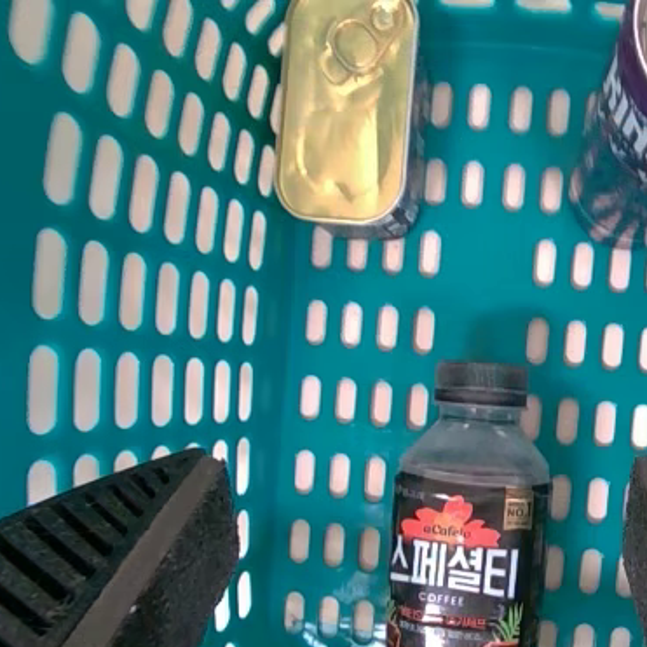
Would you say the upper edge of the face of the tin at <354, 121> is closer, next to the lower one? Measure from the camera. no
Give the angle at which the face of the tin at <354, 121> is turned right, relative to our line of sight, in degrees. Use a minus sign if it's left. -14
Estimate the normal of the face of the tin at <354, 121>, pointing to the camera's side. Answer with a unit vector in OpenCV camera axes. x=-0.28, y=-0.07, z=-0.96
